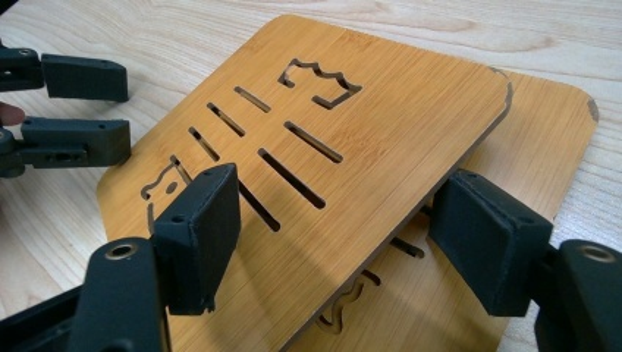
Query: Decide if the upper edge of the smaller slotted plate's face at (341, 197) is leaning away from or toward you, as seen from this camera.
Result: Away
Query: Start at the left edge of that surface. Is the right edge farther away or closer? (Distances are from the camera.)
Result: Closer
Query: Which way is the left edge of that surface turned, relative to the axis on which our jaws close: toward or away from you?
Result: Away
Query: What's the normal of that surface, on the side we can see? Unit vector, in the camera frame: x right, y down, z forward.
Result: x=-0.37, y=-0.49, z=-0.79
